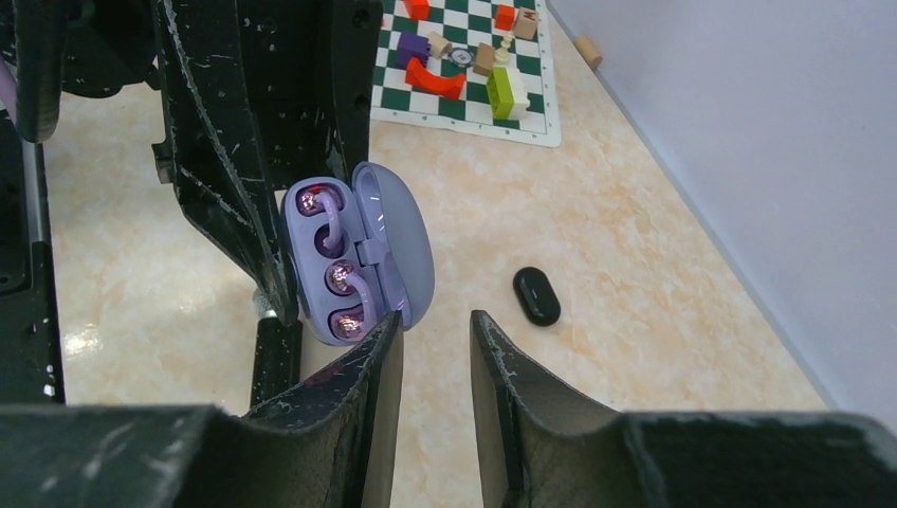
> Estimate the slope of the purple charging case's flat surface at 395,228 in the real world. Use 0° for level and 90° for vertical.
22 deg
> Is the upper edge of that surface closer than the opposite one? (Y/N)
N
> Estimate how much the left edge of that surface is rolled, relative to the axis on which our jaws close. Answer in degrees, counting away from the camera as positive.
-1
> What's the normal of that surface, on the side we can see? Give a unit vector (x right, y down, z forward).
[0.02, -0.13, -0.99]
